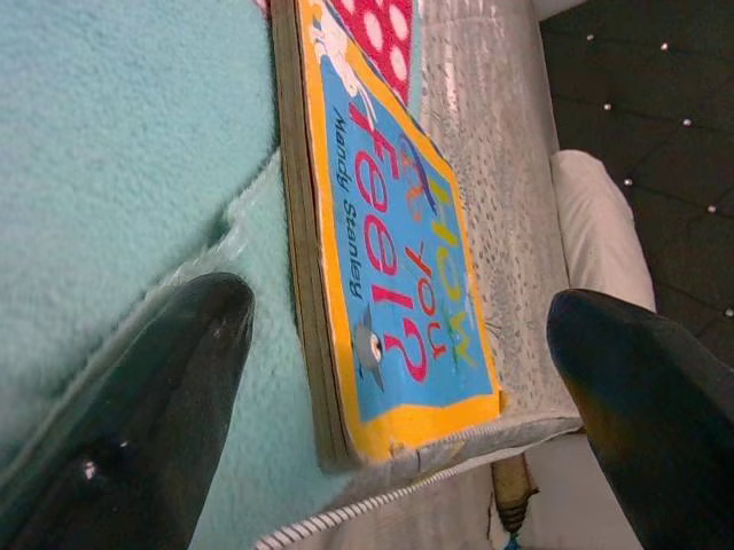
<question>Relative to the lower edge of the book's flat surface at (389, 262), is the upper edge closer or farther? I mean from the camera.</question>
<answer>Farther.</answer>
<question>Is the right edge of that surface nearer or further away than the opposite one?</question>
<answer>Further away.</answer>
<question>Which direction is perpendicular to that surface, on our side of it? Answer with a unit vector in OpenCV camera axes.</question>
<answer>[0.89, -0.21, -0.40]</answer>
